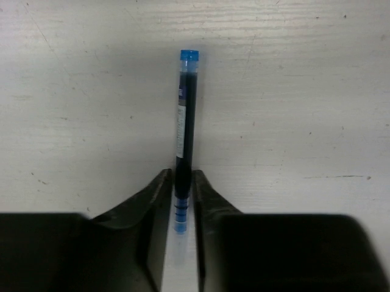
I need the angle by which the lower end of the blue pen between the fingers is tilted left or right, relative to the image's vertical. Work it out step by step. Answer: Ends: lower [179, 232]; upper [190, 50]
Result: Left by 4°
